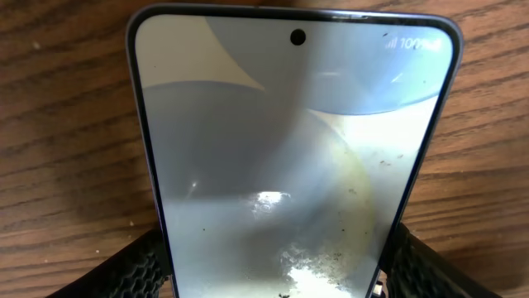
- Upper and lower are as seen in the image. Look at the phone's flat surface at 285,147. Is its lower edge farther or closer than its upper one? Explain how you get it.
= Normal (right, down, forward): x=0.06, y=0.47, z=-0.88
Result: farther
